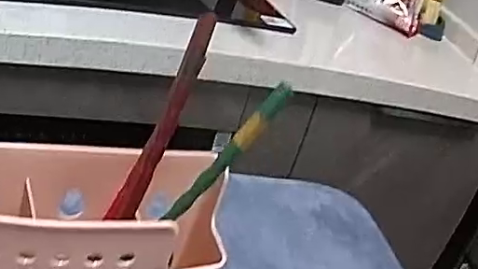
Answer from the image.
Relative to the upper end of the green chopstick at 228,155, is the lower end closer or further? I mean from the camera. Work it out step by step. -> Ends: lower 164,221; upper 289,85
Axis, upper to lower (right, down, forward): x=-0.66, y=0.69, z=0.29
Result: further
